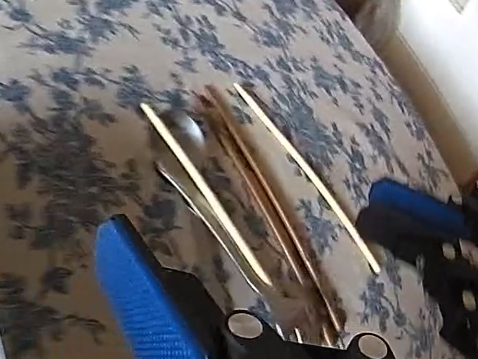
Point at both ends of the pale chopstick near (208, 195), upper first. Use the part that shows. (141, 102) and (269, 290)
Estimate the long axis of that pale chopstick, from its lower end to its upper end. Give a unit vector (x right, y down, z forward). (-0.61, -0.79, 0.05)
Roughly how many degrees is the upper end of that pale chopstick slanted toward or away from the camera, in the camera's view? 4° away from the camera
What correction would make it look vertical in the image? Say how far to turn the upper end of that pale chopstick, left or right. Turn it 34° right
